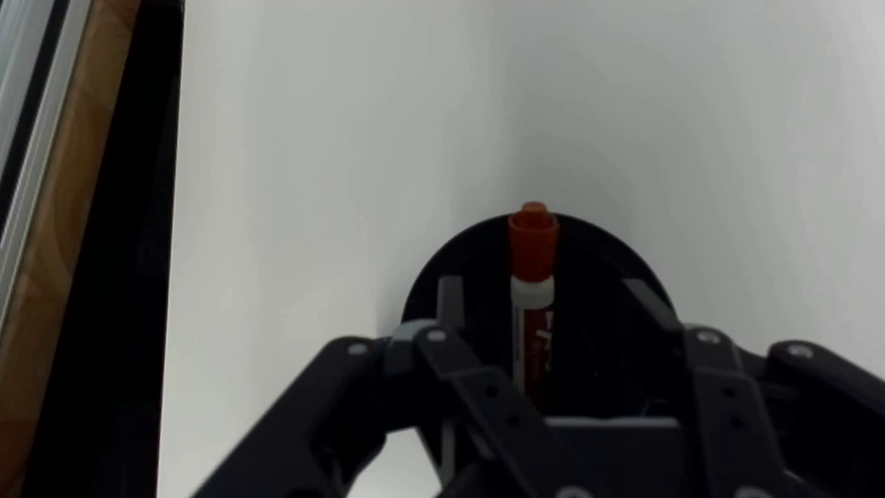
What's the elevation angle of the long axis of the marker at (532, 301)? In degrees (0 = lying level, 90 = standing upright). 44 deg
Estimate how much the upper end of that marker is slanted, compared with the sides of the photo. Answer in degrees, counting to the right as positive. 0
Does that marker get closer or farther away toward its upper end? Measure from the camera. Closer
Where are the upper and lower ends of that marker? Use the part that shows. (532, 202) and (532, 405)
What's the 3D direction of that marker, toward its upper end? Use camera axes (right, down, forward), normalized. x=-0.08, y=-0.90, z=-0.44
